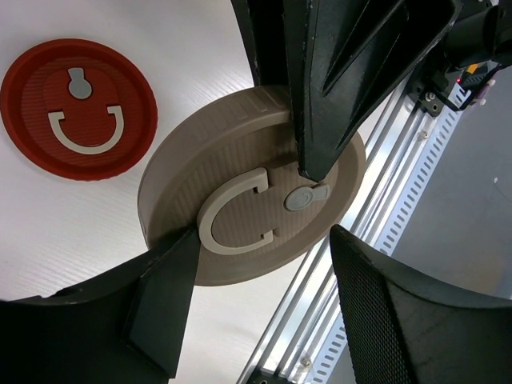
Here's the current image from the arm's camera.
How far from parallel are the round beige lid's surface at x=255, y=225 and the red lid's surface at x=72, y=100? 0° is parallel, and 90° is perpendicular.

33°.

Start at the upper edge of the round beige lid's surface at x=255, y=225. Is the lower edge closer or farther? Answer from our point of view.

Farther.

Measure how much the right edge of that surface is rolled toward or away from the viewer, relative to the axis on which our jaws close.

27° away from the viewer.

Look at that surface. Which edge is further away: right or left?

The right edge.

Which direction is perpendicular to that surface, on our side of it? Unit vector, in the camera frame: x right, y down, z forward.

(0.44, 0.62, -0.65)

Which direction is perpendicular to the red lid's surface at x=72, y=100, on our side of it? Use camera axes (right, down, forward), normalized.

(0.38, 0.12, -0.92)

